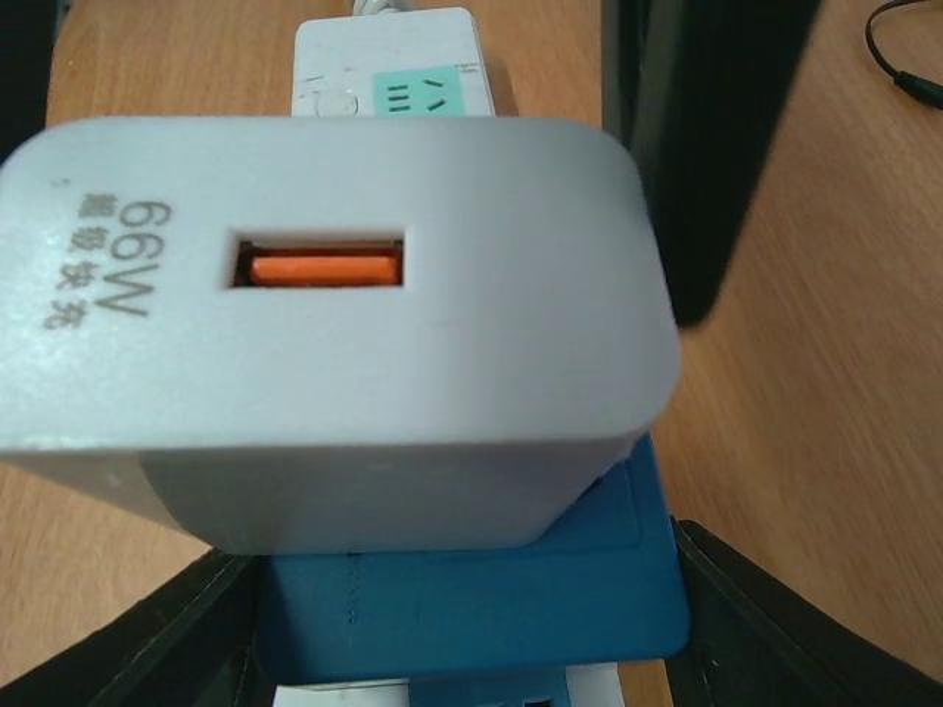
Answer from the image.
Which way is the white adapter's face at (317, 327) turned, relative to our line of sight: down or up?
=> Up
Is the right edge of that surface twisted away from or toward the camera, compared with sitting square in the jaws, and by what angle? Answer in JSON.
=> {"direction": "away", "degrees": 4}
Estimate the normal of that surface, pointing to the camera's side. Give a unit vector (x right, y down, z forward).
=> (0.07, -0.35, -0.93)
